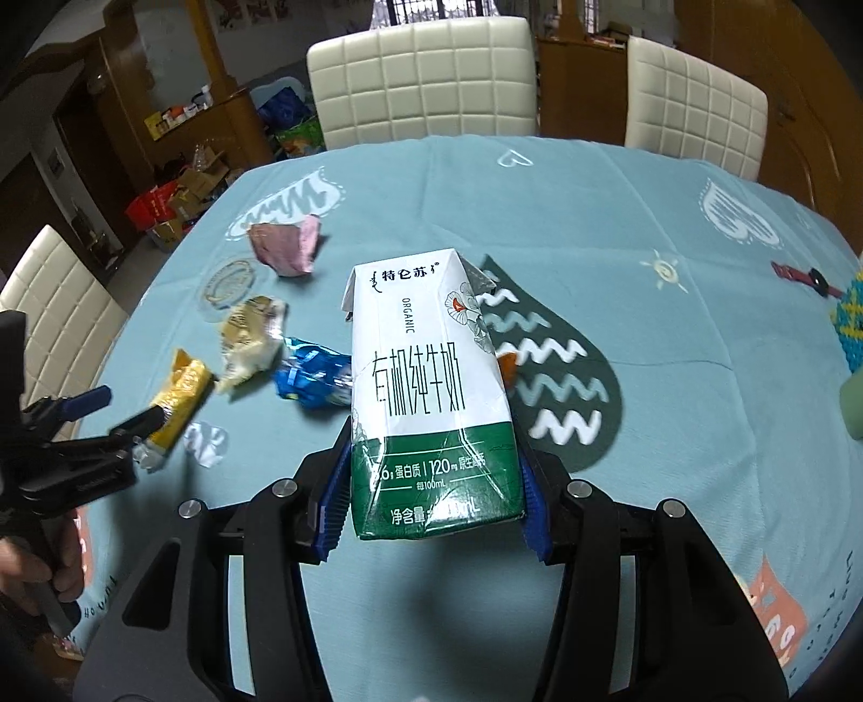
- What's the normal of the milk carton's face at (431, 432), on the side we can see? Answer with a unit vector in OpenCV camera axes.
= (-0.02, -0.45, -0.89)
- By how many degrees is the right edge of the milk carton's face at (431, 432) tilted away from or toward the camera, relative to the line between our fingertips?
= toward by 1°
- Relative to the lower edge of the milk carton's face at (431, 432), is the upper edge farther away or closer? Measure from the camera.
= farther away
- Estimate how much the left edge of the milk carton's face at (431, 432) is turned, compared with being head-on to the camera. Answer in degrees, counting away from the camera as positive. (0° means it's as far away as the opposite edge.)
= 1
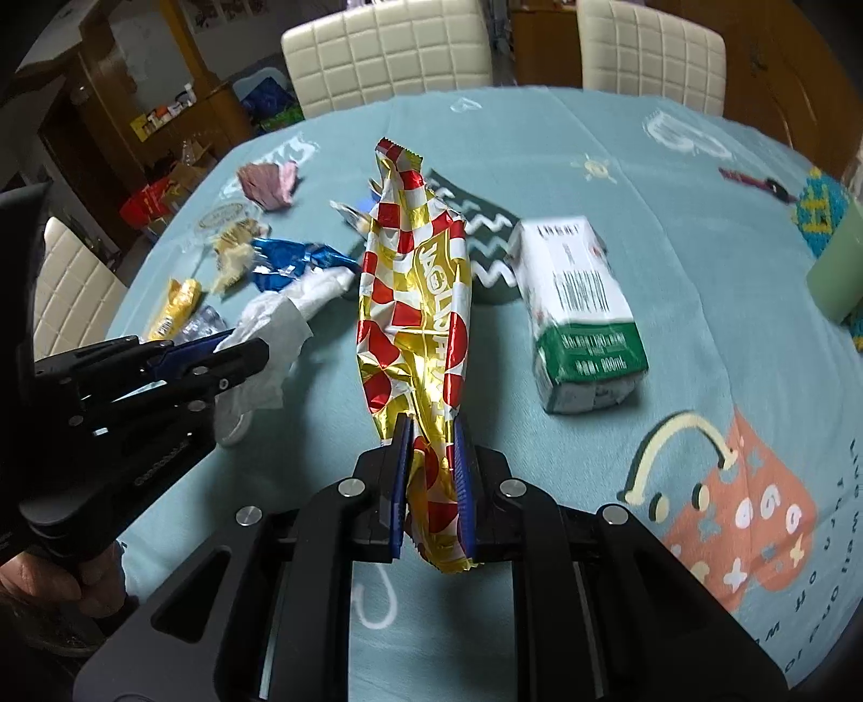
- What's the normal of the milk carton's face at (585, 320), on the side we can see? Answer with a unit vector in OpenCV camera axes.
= (-0.13, -0.45, -0.88)
